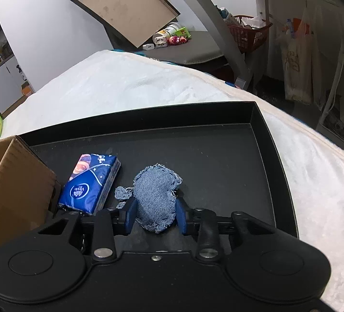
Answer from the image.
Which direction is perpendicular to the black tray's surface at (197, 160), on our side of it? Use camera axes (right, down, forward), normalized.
[-0.16, -0.61, -0.78]
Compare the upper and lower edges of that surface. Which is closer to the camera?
the lower edge
